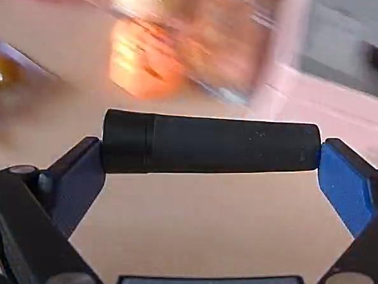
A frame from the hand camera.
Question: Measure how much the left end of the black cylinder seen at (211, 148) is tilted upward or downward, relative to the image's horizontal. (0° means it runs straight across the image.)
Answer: Up by 3°

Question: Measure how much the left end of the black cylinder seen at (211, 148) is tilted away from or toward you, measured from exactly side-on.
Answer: Toward by 5°

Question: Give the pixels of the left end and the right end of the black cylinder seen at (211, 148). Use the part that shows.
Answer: (102, 140) and (321, 153)

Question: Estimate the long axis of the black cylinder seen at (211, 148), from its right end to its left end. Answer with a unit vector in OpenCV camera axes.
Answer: [-1.00, -0.06, -0.04]

